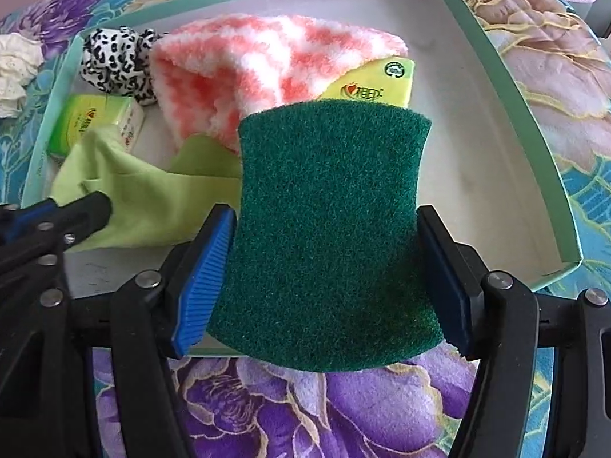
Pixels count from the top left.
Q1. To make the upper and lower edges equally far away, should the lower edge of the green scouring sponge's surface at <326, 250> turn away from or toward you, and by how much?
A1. turn it 9 degrees away from me

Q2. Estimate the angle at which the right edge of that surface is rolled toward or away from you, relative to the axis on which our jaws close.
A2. 6 degrees toward me

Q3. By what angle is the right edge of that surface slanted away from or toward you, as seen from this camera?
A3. 4 degrees toward me

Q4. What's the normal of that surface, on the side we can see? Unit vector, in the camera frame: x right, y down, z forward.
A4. [-0.13, -0.22, -0.97]

